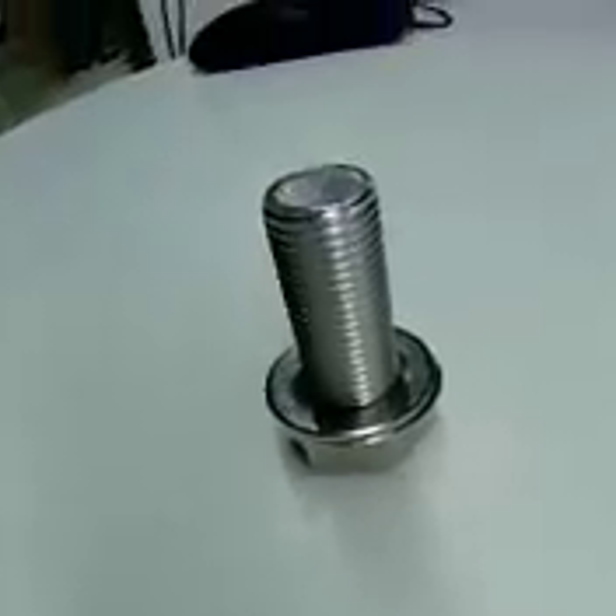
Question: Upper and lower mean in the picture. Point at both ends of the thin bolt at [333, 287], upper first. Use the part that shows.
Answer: [303, 170] and [362, 407]

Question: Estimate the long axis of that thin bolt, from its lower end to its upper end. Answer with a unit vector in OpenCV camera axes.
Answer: [-0.22, -0.78, -0.58]

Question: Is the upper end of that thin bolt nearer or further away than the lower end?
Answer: Nearer

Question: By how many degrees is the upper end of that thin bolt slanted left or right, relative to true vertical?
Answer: 2 degrees left

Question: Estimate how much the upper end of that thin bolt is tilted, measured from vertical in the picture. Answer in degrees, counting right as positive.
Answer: -14

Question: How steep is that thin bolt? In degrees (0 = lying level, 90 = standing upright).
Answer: 88 degrees

